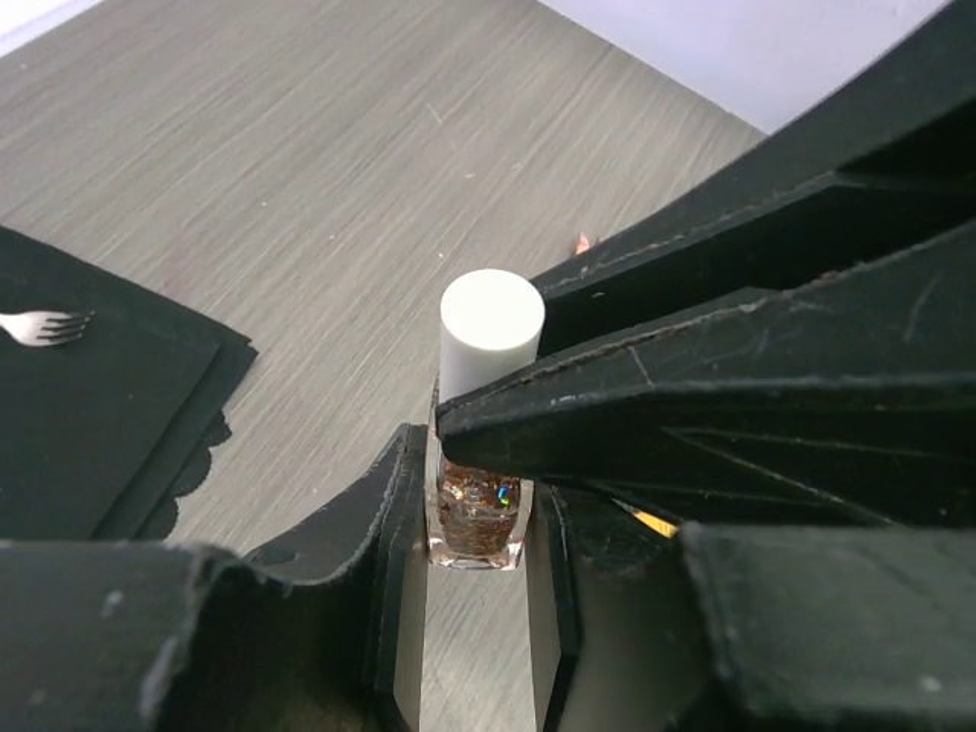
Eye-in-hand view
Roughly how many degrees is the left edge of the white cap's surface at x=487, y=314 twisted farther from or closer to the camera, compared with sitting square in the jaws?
5 degrees closer
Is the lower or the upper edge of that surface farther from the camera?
Upper
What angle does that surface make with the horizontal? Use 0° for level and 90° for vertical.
8 degrees
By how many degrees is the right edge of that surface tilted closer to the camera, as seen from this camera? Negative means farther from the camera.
-6
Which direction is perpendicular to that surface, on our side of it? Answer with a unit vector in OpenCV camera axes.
x=0.09, y=-0.51, z=-0.85
